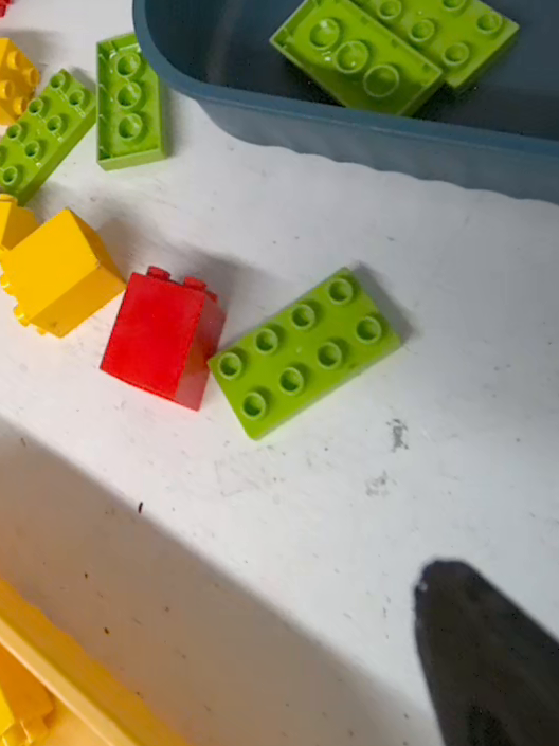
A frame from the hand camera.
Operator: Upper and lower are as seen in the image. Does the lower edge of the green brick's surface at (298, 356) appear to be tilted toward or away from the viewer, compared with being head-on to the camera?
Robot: Toward
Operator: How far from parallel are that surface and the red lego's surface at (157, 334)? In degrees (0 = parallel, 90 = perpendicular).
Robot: 1 deg
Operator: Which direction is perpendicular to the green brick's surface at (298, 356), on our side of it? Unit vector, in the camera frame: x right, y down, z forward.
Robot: [-0.16, -0.17, -0.97]
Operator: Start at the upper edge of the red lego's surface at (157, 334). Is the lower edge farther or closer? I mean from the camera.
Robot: Closer
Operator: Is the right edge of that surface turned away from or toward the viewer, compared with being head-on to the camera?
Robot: Toward
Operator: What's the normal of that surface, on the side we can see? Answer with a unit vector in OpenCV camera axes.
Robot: [-0.16, -0.16, -0.97]
